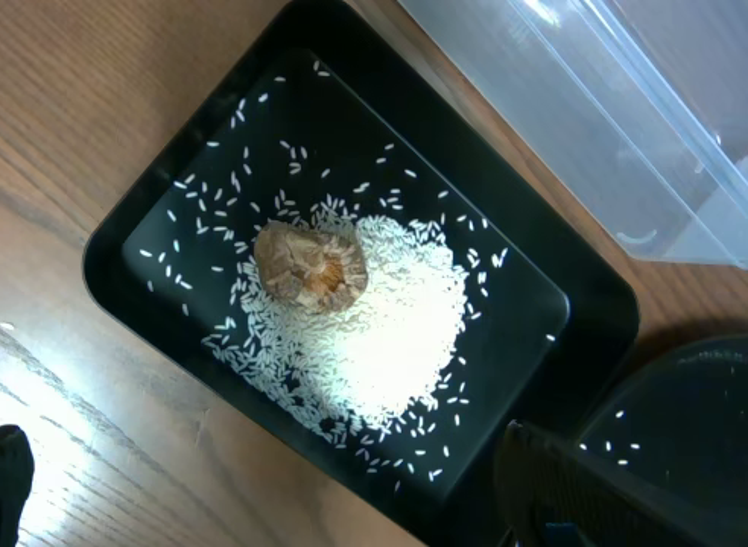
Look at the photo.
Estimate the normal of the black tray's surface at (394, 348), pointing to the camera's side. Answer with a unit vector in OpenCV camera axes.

x=0.43, y=0.04, z=-0.90

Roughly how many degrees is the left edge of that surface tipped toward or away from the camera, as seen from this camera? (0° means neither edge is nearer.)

28 degrees toward

